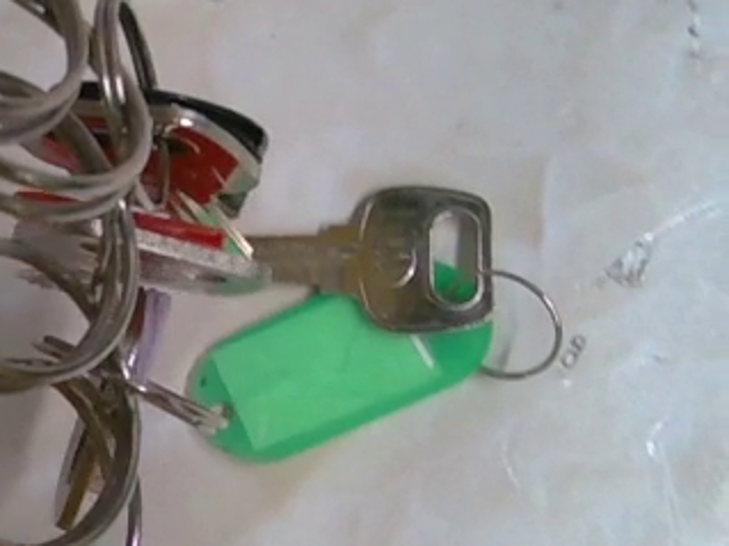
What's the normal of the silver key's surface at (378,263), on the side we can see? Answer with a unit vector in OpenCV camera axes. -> [0.00, -0.26, -0.97]
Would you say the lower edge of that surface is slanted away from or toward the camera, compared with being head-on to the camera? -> toward
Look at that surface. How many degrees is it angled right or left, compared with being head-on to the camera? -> 0°
